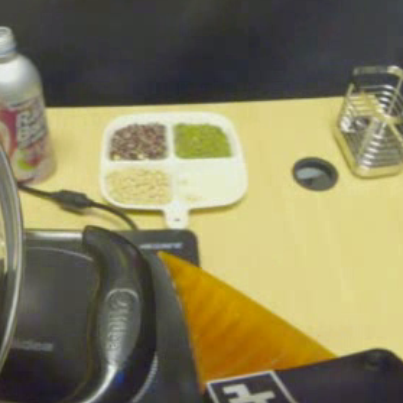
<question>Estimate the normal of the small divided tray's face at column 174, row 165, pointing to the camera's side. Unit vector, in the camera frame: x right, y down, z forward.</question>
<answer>x=0.05, y=-0.63, z=-0.78</answer>
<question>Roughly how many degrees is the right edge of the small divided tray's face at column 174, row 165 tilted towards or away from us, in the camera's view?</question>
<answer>0 degrees.</answer>
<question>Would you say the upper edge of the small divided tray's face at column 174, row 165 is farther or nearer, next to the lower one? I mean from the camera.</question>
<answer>Farther.</answer>
